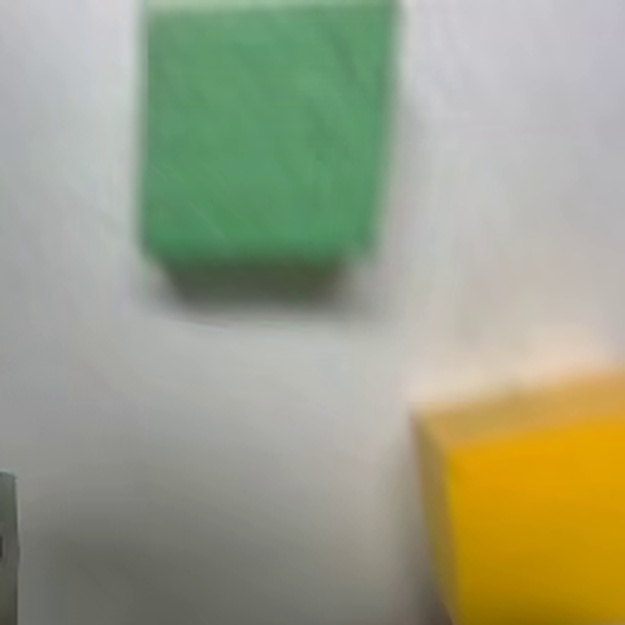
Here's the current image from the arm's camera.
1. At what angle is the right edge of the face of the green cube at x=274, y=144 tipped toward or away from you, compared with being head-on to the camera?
Away by 3°
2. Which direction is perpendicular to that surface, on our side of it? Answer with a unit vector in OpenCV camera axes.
x=0.09, y=0.13, z=-0.99
